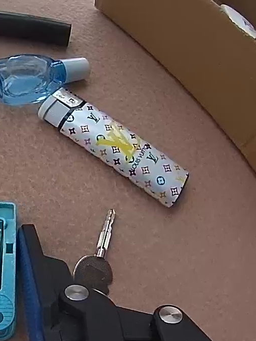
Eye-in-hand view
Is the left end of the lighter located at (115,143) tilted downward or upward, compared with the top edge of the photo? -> Upward
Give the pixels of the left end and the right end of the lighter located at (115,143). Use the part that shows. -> (45,98) and (181,192)
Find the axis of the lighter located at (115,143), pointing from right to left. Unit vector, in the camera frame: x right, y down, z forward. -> x=-0.82, y=-0.57, z=-0.03
